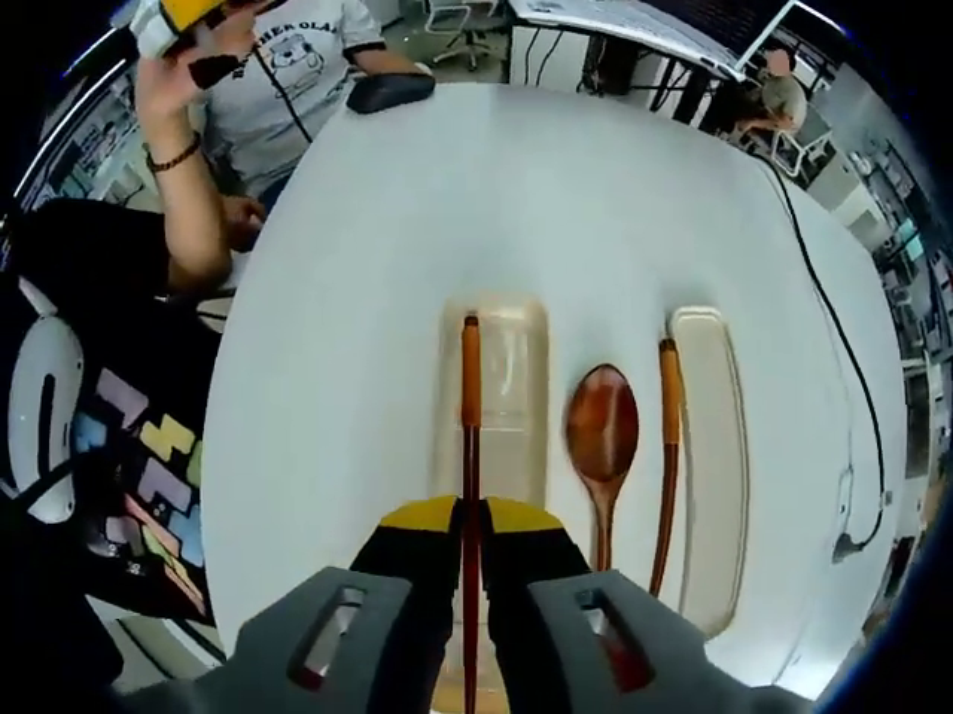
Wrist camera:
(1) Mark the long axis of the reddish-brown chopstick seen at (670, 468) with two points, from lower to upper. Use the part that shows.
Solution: (652, 595) and (666, 338)
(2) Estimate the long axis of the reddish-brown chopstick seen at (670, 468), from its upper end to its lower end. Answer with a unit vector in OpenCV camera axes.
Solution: [-0.07, 0.96, -0.27]
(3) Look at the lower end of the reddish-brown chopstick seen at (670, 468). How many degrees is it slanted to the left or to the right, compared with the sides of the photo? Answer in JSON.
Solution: {"direction": "left", "degrees": 3}
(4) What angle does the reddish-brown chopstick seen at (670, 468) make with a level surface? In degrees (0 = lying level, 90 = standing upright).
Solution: 1°
